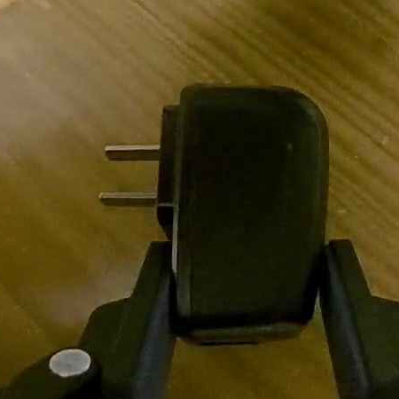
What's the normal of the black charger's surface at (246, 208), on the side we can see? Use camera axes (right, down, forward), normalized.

[-0.04, -0.17, -0.99]

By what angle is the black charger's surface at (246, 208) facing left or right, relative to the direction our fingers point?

Right by 4°

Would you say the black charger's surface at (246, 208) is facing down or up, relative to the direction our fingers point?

Up

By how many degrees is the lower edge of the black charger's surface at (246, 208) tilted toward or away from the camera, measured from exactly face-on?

Toward by 9°

